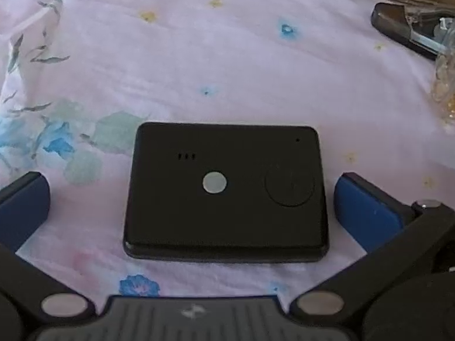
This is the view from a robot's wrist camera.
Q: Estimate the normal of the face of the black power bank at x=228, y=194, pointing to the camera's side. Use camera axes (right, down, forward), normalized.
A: x=0.07, y=-0.42, z=-0.90
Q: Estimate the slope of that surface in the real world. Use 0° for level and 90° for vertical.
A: 1°
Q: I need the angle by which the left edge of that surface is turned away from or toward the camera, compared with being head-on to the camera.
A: toward the camera by 4°
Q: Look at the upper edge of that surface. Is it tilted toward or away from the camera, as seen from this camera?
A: away from the camera
